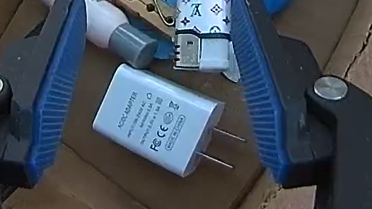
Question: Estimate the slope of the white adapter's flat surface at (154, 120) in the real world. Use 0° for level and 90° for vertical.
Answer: 4 deg

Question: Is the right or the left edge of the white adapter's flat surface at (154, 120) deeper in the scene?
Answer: Left

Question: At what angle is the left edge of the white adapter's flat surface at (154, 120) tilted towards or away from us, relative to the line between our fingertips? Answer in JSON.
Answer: {"direction": "away", "degrees": 21}

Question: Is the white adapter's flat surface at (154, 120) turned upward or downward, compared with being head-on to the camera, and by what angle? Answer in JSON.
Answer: {"direction": "down", "degrees": 3}

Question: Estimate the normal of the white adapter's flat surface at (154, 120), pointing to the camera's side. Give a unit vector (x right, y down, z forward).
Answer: [-0.30, 0.03, -0.95]

